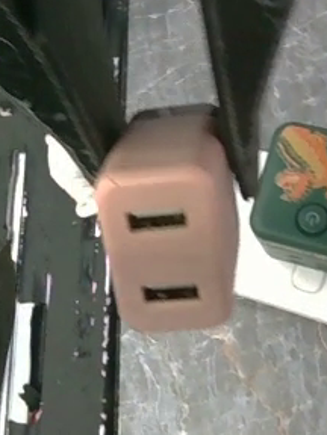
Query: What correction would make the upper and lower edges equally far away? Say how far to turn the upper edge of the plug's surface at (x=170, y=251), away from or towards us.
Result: turn it 31° away from us
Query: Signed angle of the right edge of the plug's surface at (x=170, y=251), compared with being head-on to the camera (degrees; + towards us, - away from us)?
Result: 6
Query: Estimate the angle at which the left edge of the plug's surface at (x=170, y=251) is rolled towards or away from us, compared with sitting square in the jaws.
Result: 4° away
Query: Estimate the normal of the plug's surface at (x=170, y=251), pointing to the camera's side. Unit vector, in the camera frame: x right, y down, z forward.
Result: [-0.10, 0.46, -0.88]
